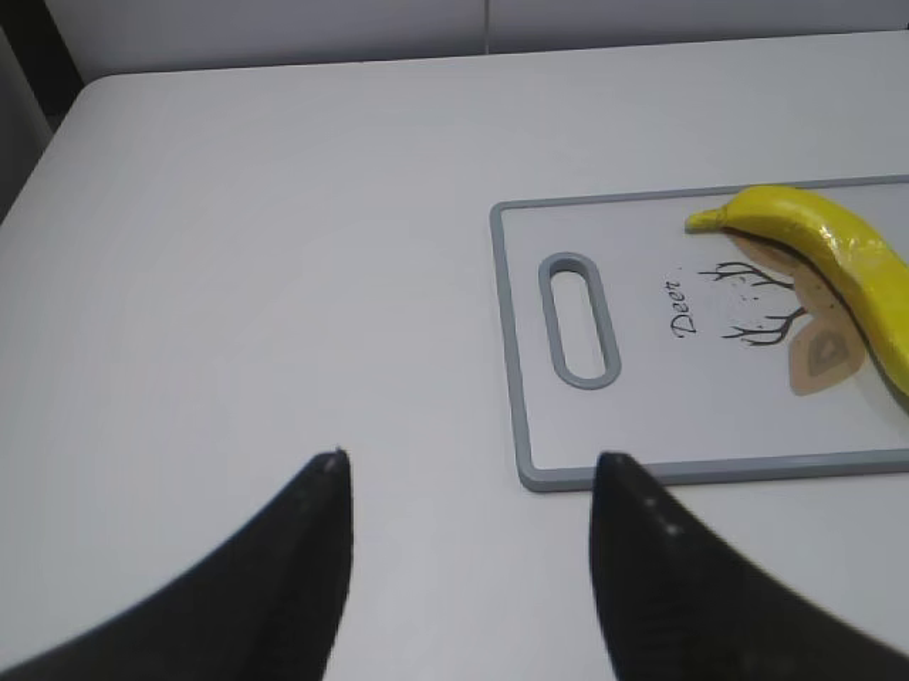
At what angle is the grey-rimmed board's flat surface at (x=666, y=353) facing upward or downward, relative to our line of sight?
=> Up by 38°.
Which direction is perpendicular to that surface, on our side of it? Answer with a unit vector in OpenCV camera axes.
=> x=-0.07, y=-0.62, z=-0.78
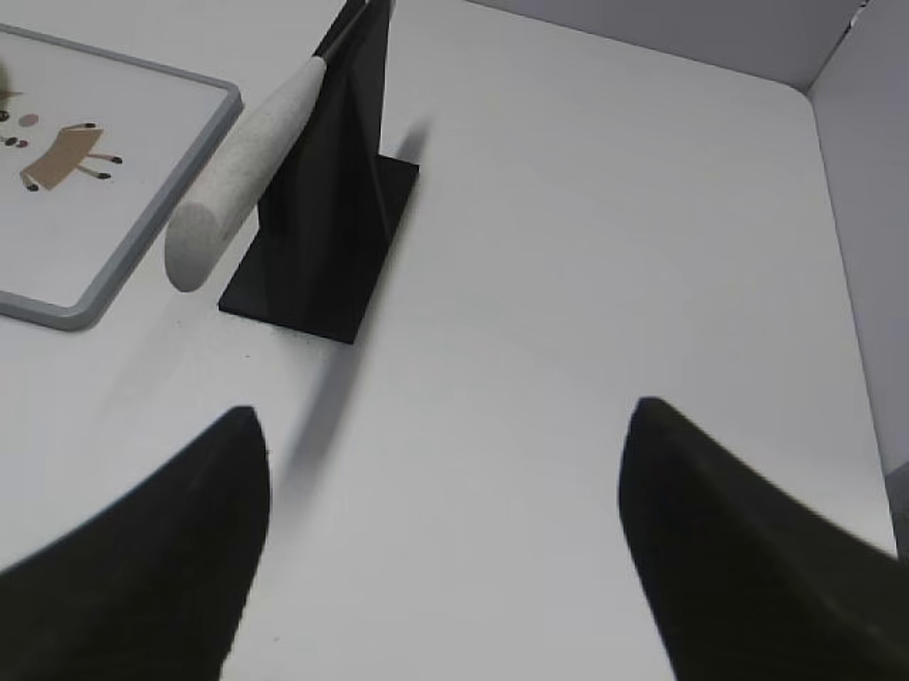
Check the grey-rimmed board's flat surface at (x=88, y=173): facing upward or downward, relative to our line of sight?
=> Up.
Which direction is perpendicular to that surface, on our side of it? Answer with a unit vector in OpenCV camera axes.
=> x=0.15, y=-0.57, z=-0.81
